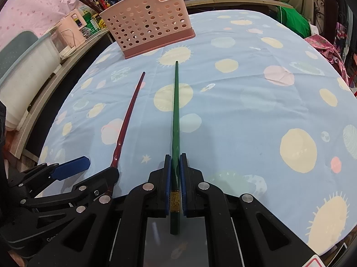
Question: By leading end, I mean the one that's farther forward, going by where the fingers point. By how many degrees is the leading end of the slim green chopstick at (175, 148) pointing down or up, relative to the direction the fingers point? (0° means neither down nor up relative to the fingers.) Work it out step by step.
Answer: Ends: upper (176, 61); lower (175, 234)
Axis, lower to upper (right, down, forward): [0.00, -0.81, 0.59]
Fingers: [-0.02, -0.32, 0.95]
Result: 35 degrees up

